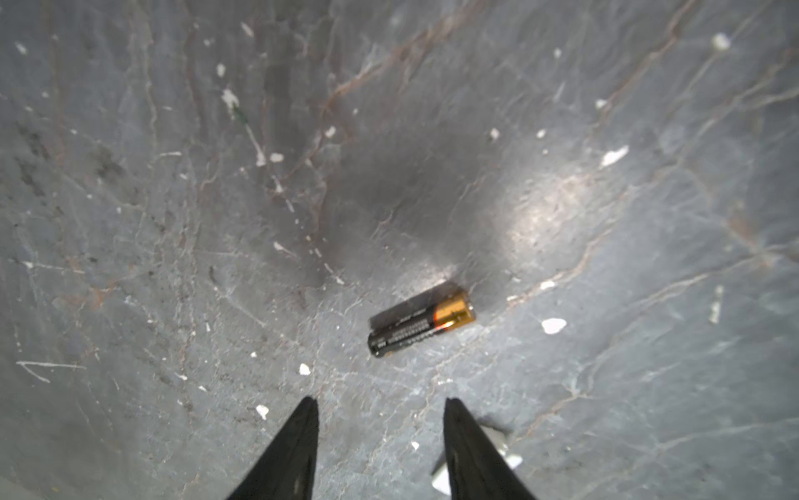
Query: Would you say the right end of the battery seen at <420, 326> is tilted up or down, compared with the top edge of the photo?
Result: up
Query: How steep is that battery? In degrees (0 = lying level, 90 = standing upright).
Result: 2°
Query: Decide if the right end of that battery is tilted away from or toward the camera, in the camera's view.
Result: toward
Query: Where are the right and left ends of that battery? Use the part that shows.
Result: <472, 305> and <369, 347>
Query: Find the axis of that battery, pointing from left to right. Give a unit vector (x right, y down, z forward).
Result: x=0.80, y=-0.44, z=-0.40
